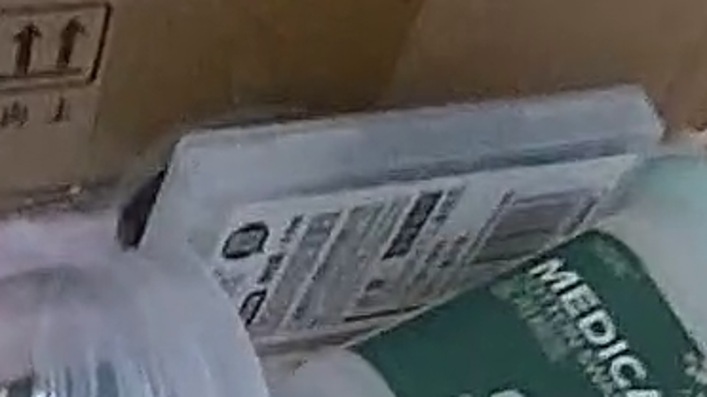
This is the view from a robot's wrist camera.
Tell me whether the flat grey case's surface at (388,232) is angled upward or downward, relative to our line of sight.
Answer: Downward.
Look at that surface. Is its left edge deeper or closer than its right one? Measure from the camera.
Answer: Closer.
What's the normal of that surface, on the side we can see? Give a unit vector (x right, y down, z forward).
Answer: (0.38, 0.78, -0.49)
